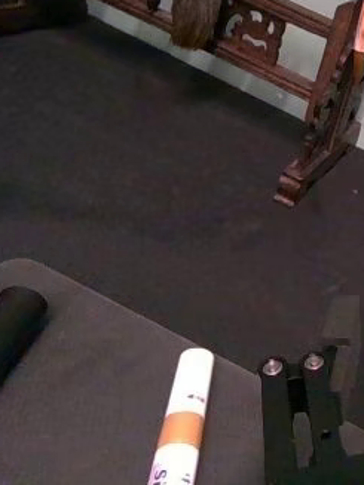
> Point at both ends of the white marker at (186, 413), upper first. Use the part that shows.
(198, 348) and (172, 484)
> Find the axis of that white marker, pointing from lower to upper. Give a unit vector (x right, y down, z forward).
[0.13, -0.57, 0.81]
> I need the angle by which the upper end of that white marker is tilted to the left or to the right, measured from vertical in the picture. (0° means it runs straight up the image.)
To the right by 11 degrees.
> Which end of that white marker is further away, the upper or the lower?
The upper end.
